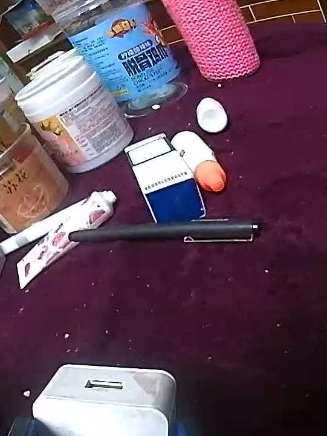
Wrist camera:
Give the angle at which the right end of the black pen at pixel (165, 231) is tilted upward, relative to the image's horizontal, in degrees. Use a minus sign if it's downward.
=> 1
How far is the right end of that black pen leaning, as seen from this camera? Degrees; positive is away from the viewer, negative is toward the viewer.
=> -30
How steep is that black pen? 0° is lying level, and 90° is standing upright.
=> 1°
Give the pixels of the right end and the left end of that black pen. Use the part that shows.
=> (261, 232) and (68, 236)
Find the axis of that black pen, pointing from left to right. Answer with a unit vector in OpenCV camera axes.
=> [0.88, -0.05, -0.48]
